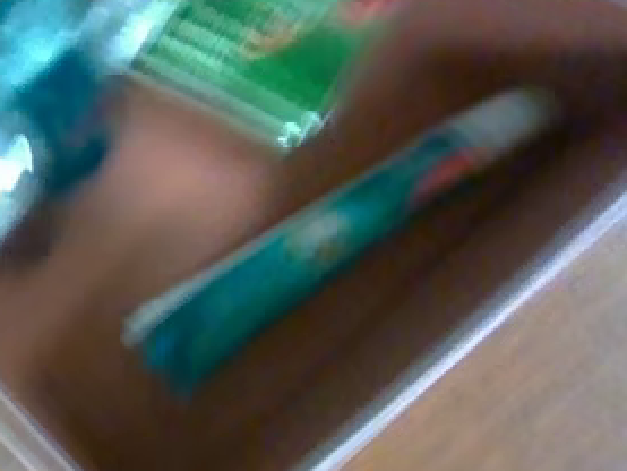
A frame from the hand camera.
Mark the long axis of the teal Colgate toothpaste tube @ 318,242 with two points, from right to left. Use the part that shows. 544,91 and 140,361
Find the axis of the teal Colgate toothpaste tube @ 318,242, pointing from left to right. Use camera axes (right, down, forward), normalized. x=0.79, y=-0.60, z=0.15
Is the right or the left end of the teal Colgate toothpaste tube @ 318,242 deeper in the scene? The right end.
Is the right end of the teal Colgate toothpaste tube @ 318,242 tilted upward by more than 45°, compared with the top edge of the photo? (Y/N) N
